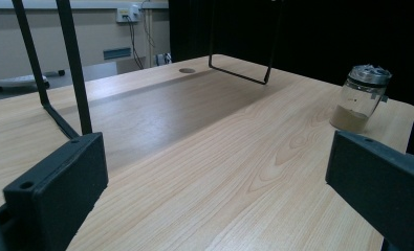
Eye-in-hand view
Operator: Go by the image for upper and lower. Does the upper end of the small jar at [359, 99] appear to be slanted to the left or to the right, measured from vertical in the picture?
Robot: right
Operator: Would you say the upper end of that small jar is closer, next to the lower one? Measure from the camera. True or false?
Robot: true
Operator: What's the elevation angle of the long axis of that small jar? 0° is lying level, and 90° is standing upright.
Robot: 88 deg
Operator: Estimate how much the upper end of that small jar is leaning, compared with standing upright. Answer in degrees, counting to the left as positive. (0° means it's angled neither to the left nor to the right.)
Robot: -1
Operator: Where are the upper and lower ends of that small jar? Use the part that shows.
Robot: [375, 66] and [344, 130]
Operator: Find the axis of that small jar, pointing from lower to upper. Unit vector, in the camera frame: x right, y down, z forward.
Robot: [0.12, -0.87, -0.47]
